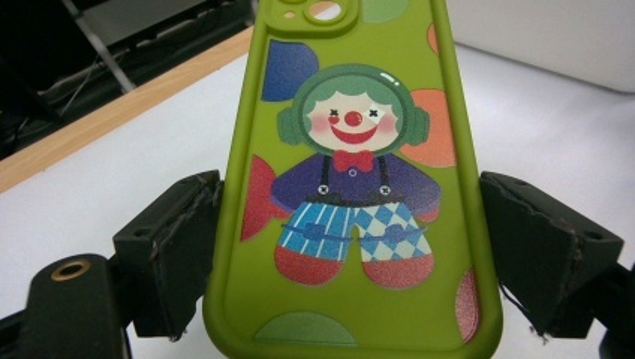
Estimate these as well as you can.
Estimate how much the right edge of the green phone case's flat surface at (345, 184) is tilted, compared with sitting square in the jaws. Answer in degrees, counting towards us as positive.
2
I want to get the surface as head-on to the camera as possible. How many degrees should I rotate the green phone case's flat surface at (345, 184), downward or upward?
Turn it downward by 24 degrees
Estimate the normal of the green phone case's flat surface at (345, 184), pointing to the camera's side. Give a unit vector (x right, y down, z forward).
x=-0.03, y=-0.42, z=-0.91
